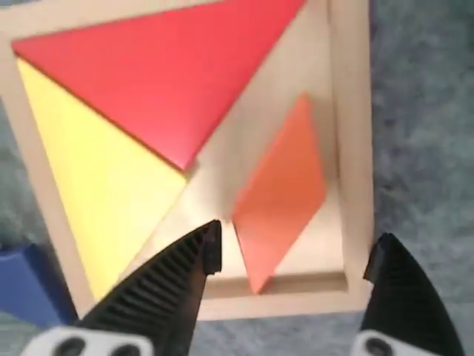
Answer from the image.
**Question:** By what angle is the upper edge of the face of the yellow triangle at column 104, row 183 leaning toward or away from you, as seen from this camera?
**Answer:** 20° toward me

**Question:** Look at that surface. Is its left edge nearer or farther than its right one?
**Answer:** farther

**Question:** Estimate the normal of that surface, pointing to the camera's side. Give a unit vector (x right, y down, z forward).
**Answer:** [-0.14, 0.28, -0.95]

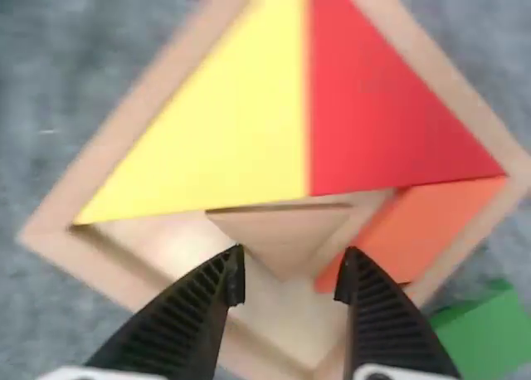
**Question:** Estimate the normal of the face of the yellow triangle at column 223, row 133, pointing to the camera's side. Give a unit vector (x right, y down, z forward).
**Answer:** [0.11, 0.18, -0.98]

